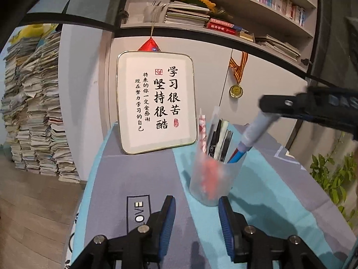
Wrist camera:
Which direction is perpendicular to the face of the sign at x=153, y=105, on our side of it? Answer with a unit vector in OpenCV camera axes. [0.42, 0.04, -0.90]
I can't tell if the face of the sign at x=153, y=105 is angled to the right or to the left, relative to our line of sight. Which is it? to the right
